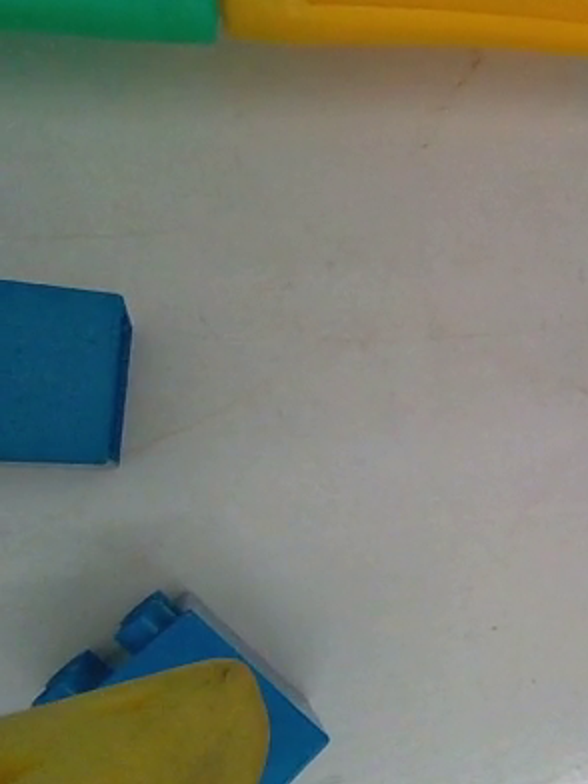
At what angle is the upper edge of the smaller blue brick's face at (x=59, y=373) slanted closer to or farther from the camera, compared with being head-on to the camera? 7 degrees farther from the camera
